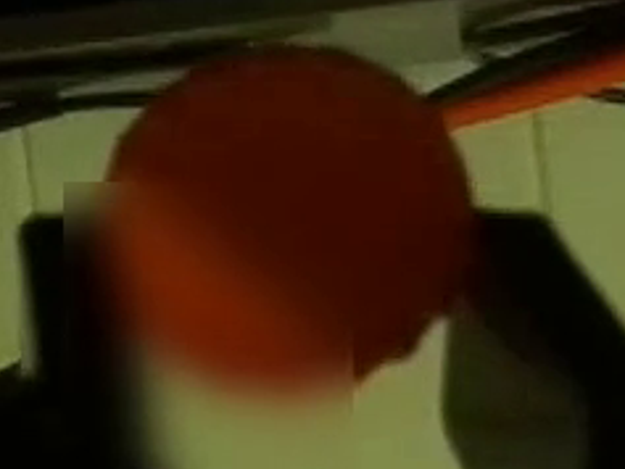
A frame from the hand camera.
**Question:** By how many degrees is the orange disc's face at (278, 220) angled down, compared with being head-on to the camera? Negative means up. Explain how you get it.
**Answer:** Normal (right, down, forward): (0.13, -0.14, -0.98)
Result: -8

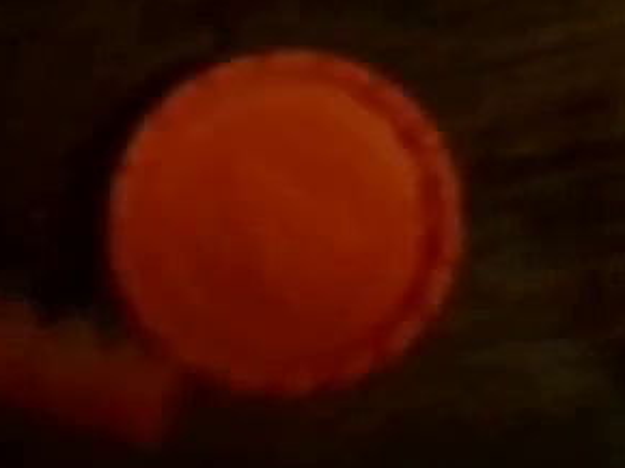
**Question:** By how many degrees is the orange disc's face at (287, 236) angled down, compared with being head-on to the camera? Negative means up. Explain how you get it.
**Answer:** Normal (right, down, forward): (0.25, 0.37, -0.89)
Result: 23

